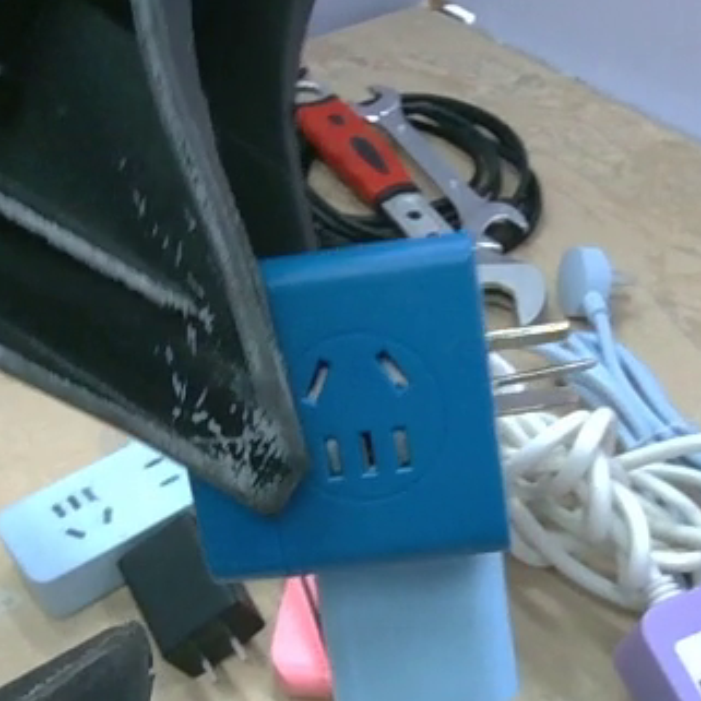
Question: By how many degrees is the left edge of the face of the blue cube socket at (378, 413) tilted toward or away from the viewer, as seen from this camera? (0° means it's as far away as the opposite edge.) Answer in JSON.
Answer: {"direction": "away", "degrees": 3}

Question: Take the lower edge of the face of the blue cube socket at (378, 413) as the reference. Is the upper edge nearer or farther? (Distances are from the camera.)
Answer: Nearer

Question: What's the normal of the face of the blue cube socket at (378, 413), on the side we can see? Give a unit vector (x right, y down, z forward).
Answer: (-0.09, 0.13, -0.99)

